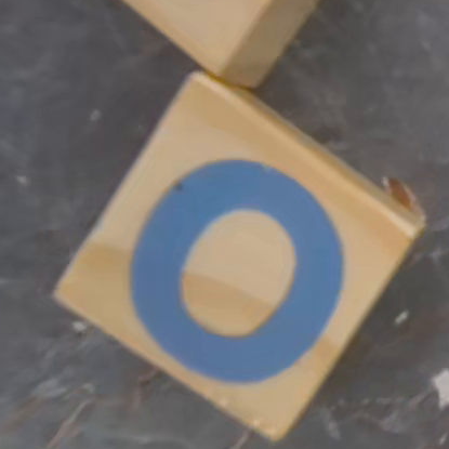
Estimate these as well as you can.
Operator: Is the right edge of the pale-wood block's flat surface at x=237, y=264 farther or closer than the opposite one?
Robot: Closer
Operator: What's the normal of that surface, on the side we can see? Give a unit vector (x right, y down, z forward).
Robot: [-0.33, 0.06, -0.94]
